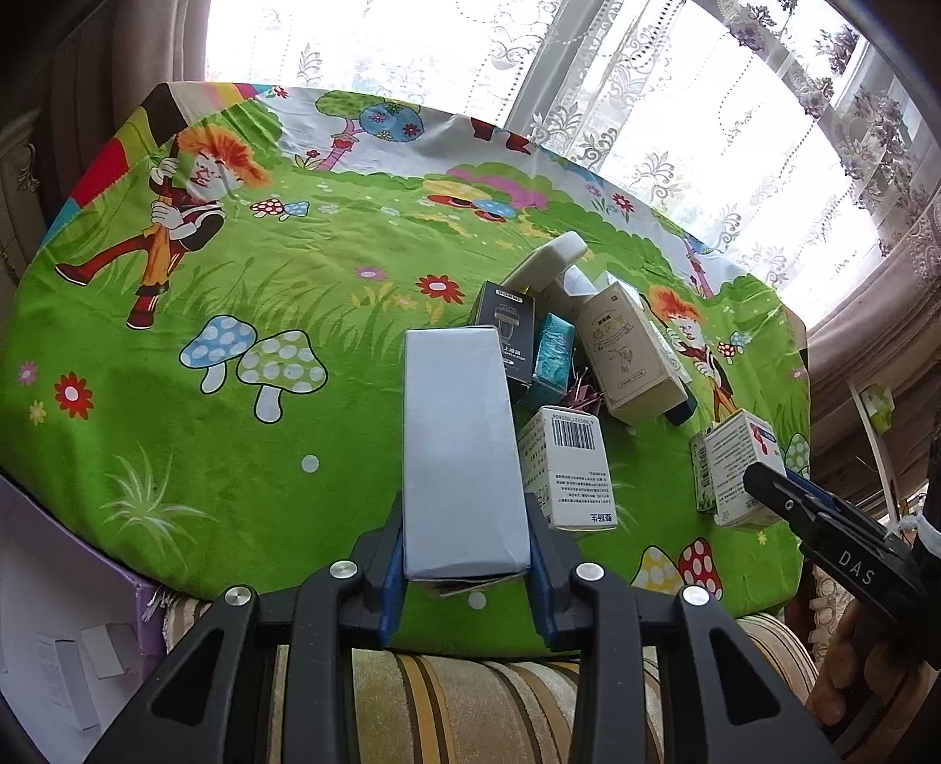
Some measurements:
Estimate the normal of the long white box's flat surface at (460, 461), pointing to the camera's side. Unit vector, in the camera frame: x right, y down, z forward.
(0.09, -0.58, -0.81)

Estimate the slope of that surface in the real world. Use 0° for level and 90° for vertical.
14°

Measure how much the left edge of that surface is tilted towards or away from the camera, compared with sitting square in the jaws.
towards by 3°

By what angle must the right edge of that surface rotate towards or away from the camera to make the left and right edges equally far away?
turn it towards the camera by 4°

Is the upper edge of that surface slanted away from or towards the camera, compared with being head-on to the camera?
away

